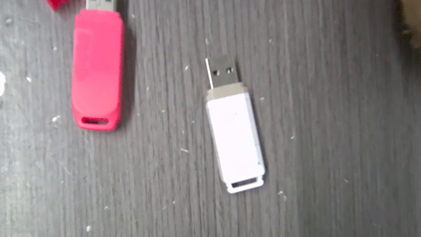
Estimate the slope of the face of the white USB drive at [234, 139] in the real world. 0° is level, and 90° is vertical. 4 degrees
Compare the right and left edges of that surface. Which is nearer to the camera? left
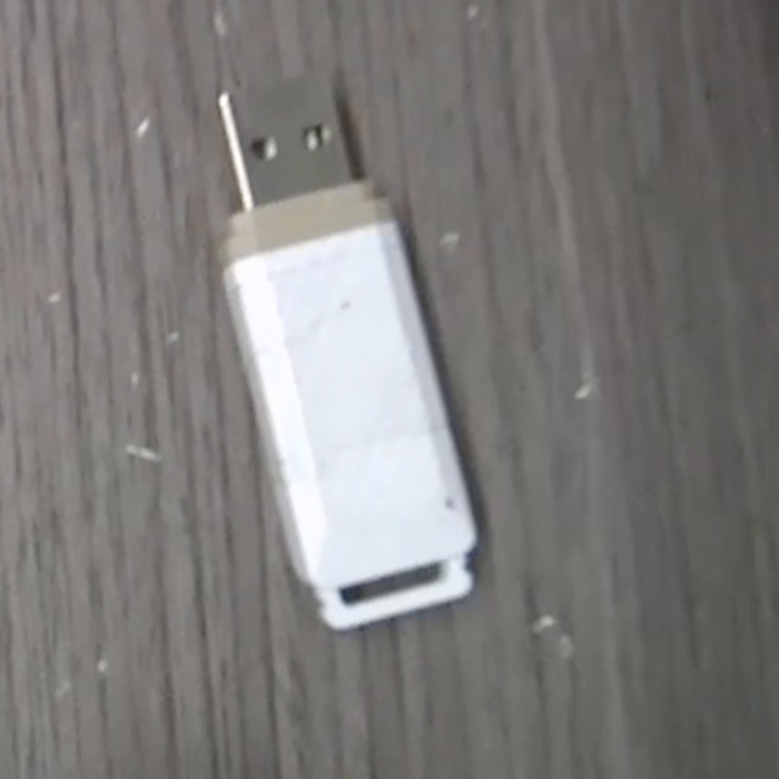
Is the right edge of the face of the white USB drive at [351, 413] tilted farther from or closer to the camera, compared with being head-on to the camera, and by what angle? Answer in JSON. {"direction": "farther", "degrees": 12}
